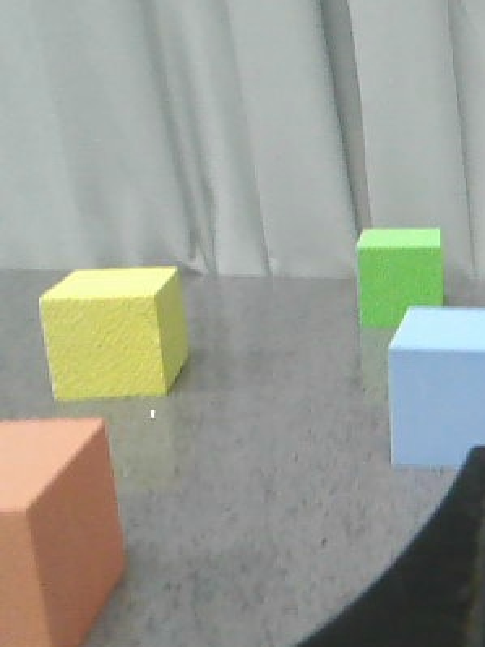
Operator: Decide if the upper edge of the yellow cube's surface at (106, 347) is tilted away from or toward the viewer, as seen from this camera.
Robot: Toward.
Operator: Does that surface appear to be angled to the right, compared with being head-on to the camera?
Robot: No.
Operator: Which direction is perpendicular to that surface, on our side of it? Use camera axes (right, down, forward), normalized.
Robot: [-0.11, 0.31, -0.94]
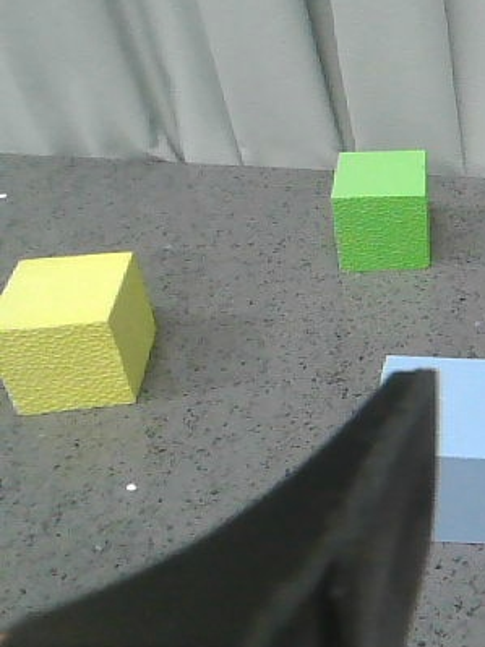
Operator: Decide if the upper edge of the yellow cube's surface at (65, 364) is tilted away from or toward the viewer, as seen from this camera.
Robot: Toward.
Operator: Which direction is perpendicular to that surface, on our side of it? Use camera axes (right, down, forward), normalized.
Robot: [-0.06, 0.65, -0.76]
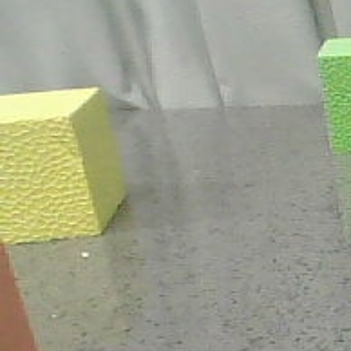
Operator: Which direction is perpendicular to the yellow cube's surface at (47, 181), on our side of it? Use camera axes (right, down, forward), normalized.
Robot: [-0.08, 0.31, -0.95]
